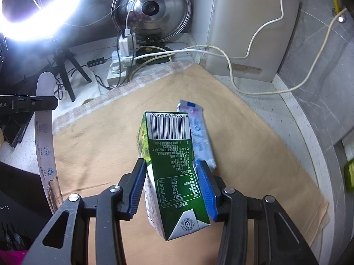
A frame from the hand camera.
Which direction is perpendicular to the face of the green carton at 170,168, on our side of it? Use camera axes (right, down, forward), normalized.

(0.42, -0.36, -0.83)

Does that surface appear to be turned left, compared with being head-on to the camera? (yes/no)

No.

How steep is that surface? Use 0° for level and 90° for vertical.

23 deg.

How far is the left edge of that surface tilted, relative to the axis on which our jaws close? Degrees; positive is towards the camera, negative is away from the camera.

22

